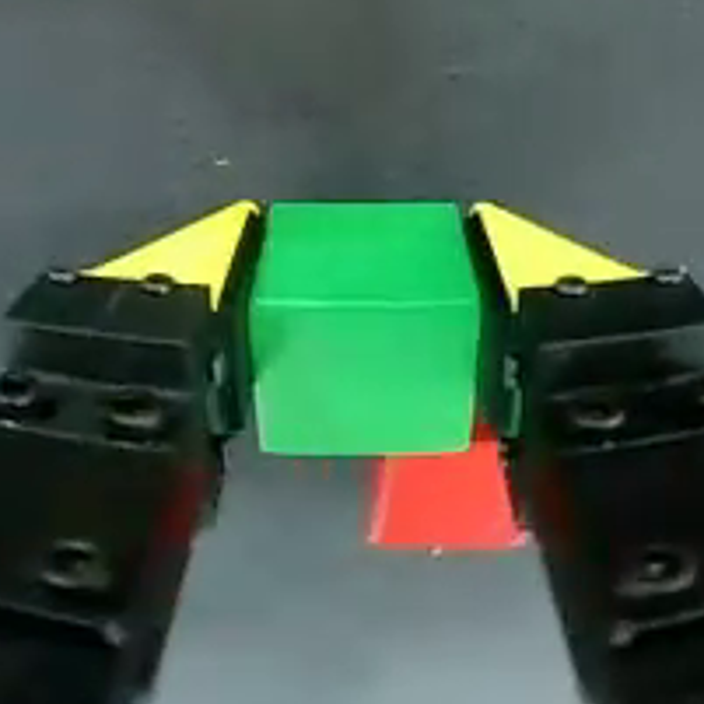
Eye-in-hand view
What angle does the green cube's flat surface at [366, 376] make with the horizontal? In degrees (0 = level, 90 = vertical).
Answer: 3°.
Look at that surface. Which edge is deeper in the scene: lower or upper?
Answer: The lower edge.
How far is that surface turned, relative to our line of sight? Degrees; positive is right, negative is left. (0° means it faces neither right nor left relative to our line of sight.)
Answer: 0
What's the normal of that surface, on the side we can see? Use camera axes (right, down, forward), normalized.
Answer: [-0.02, 0.56, -0.83]
